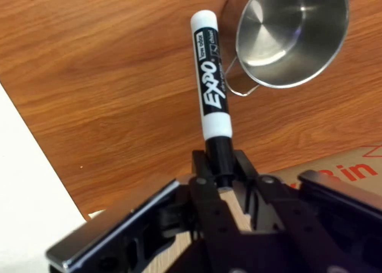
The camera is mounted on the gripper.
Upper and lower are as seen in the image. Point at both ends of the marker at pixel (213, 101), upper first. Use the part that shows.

(202, 10) and (224, 187)

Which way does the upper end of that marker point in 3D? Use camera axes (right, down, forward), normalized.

(-0.08, -0.94, 0.34)

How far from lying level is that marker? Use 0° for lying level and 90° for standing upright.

48 degrees

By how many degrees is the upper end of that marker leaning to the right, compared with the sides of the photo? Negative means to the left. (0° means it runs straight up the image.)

-7

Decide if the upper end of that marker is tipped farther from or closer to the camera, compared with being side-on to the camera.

farther

